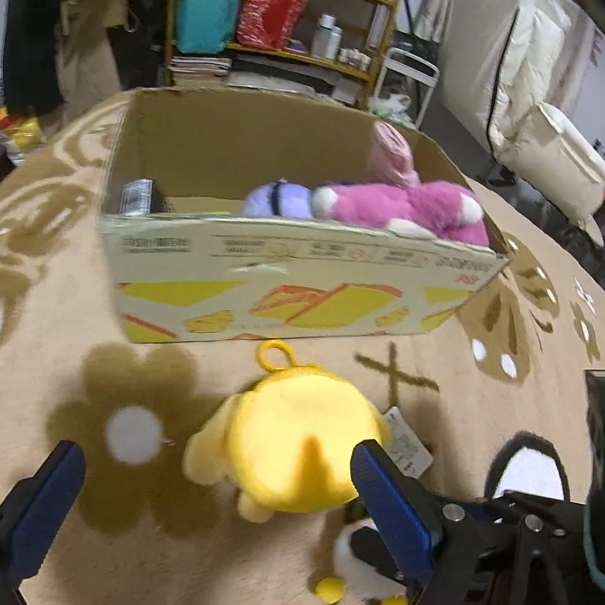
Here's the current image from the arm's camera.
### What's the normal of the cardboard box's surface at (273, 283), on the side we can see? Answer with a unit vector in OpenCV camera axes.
x=0.21, y=0.86, z=-0.47

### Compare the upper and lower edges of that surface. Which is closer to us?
Upper

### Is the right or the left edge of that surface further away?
Right

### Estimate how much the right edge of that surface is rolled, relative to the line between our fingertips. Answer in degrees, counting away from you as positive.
6

